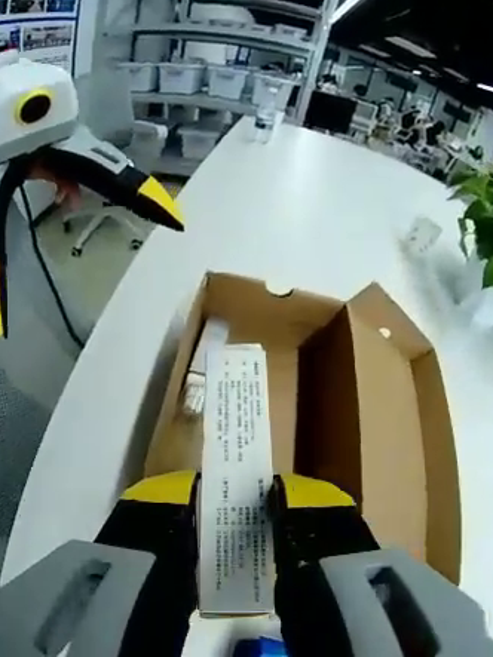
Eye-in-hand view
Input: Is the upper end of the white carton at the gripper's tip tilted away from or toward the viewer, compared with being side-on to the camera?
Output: Away
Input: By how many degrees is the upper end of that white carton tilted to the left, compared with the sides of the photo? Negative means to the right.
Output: 0
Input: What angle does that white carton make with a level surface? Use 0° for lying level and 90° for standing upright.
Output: 1 degree
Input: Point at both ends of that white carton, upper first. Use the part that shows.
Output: (237, 324) and (235, 618)
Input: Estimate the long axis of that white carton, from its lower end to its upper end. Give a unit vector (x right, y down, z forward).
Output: x=-0.02, y=-0.77, z=0.63
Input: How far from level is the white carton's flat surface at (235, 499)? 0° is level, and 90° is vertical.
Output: 5 degrees
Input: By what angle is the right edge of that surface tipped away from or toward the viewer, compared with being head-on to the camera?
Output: 5 degrees away
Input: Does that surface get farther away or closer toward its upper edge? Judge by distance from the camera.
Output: Farther away
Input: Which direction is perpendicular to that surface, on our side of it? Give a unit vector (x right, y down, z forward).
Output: x=0.12, y=-0.64, z=-0.76
